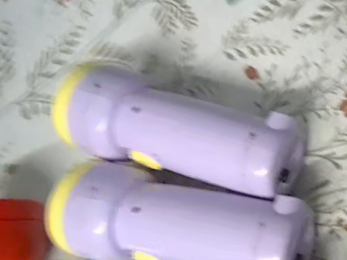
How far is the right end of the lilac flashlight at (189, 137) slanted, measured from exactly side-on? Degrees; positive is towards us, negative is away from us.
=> 38
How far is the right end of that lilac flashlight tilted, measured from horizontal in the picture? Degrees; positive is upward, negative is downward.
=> -16
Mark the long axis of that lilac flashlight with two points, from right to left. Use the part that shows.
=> (301, 169) and (56, 98)
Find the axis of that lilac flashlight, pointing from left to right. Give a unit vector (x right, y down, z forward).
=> [0.76, 0.22, -0.62]
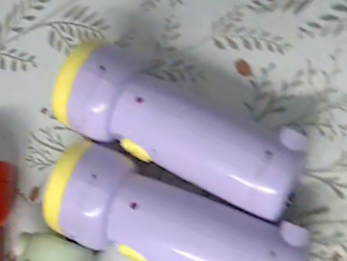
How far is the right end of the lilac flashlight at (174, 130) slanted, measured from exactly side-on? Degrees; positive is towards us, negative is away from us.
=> 18
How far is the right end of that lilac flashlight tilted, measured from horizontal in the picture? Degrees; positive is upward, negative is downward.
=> -28
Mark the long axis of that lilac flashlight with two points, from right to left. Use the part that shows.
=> (292, 193) and (60, 70)
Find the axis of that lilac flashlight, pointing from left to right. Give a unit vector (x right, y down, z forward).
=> [0.85, 0.43, -0.30]
